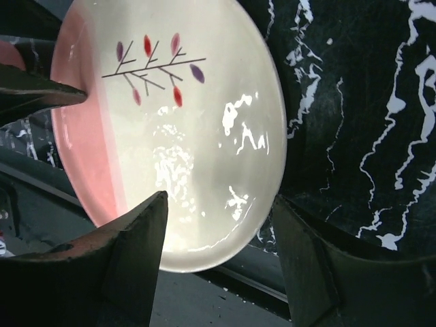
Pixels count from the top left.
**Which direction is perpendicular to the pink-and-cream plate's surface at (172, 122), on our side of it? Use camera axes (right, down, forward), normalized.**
[-0.50, 0.22, -0.84]

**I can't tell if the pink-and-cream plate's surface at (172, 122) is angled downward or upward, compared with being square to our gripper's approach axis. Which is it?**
upward

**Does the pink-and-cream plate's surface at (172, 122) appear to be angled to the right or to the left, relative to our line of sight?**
to the left

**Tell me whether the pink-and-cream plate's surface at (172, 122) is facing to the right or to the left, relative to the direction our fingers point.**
to the left

